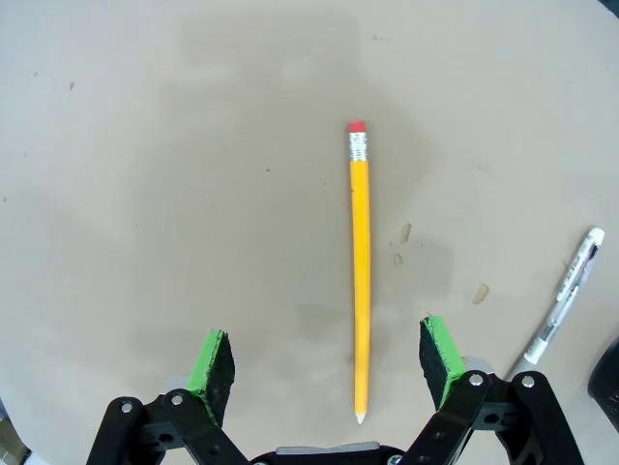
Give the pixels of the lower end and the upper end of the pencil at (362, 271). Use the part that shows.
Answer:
(360, 422) and (357, 120)
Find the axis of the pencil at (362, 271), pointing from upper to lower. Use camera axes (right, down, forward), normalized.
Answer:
(0.07, 0.95, 0.32)
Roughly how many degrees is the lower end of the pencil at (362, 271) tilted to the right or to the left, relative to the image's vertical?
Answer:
1 degree right.
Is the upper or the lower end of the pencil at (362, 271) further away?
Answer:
Lower.
